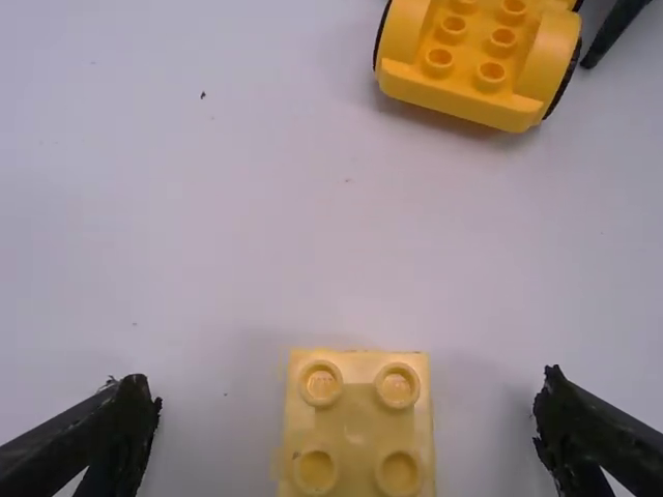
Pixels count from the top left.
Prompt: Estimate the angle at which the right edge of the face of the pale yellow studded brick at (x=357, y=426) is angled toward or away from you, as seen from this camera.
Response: away from me by 3°

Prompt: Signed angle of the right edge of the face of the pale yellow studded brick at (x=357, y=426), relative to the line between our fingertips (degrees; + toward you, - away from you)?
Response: -1

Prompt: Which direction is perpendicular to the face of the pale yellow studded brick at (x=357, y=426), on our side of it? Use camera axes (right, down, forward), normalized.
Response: [-0.01, -0.43, -0.90]

